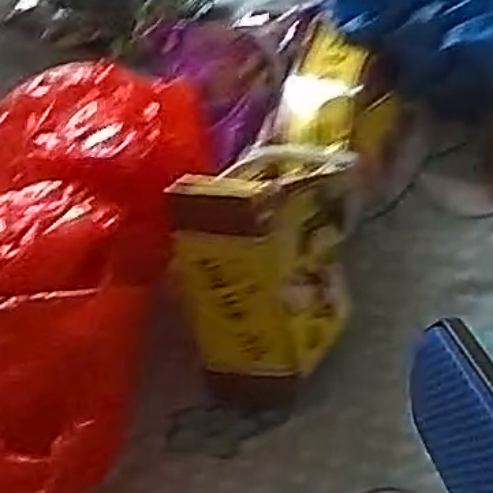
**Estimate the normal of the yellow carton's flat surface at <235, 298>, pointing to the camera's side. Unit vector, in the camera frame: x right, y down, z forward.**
[-0.34, 0.51, -0.79]

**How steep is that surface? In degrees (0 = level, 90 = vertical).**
71 degrees.

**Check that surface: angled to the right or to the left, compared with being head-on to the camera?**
Left.

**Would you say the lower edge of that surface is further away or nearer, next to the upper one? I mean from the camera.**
Further away.

